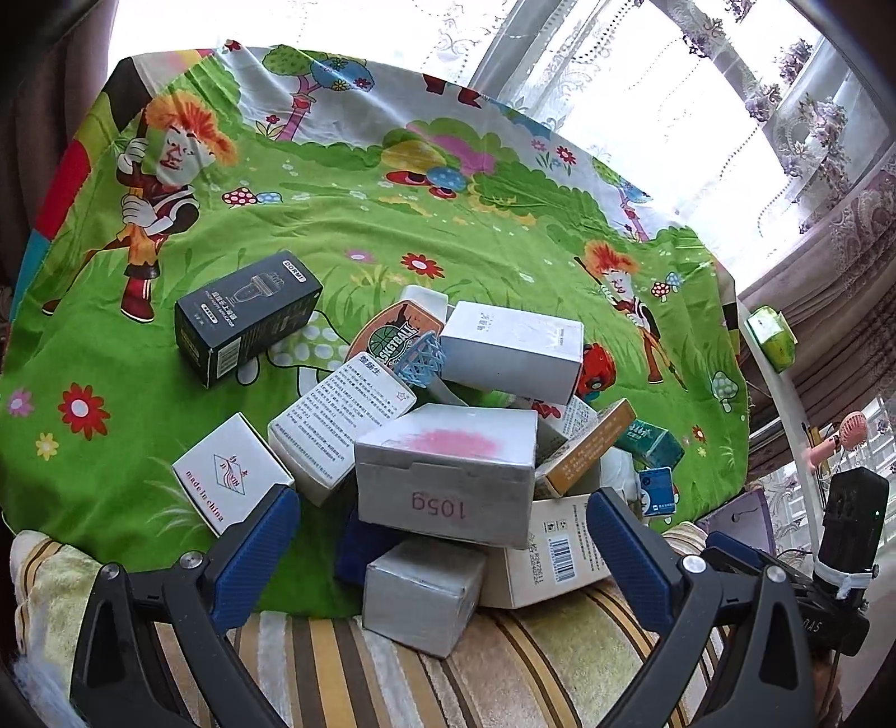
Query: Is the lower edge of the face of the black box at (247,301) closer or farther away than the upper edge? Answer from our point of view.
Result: closer
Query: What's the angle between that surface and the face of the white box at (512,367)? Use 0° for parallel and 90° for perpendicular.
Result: 90 degrees
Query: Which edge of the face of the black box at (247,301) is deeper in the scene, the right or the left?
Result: right
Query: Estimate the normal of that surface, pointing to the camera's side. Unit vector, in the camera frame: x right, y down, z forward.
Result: x=0.56, y=-0.51, z=-0.65
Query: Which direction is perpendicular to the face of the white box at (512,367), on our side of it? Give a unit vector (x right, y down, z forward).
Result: x=-0.31, y=0.60, z=-0.74
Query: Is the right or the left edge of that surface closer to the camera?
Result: right
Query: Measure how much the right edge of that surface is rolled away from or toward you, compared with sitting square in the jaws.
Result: 19 degrees toward
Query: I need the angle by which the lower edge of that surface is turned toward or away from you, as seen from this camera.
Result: 38 degrees away
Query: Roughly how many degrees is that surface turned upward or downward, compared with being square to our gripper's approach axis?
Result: 28 degrees down
